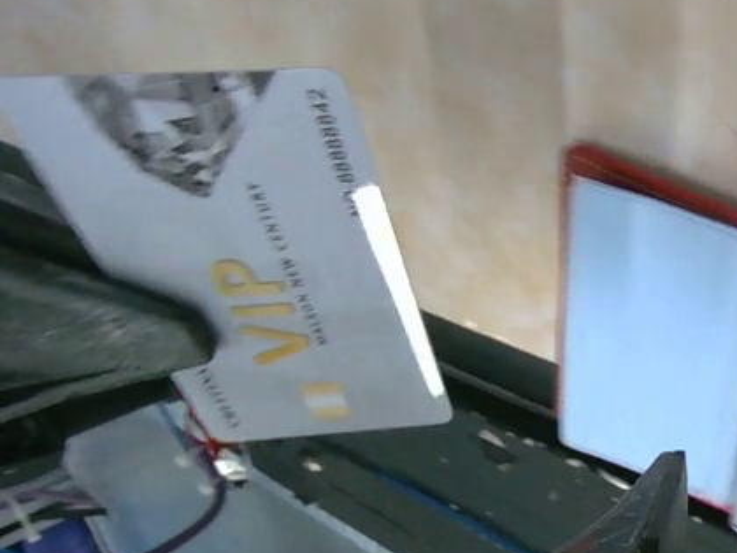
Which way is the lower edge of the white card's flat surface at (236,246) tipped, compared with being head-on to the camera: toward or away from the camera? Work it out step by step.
Normal (right, down, forward): (-0.23, 0.54, -0.81)
Result: away from the camera
